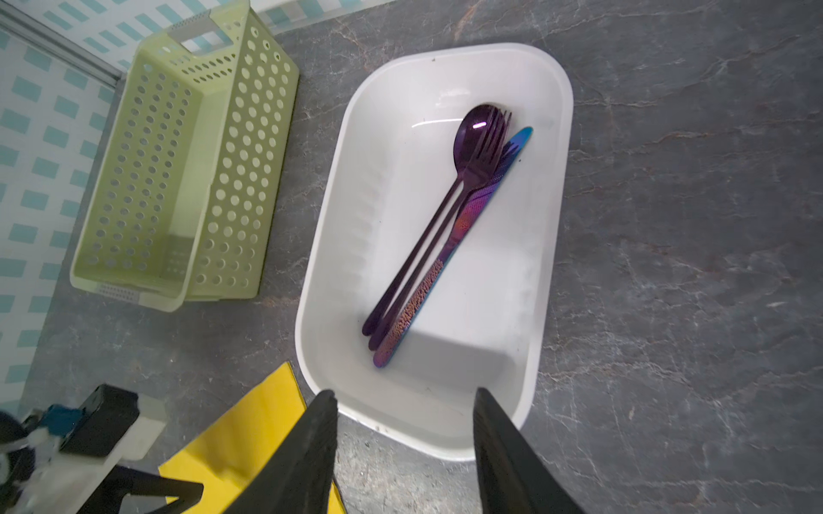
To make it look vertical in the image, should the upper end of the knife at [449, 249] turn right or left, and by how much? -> turn it left by 33 degrees
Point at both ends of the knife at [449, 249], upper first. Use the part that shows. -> [528, 125] and [374, 365]
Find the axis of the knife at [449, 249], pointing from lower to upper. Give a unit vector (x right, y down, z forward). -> x=0.56, y=-0.83, z=-0.06
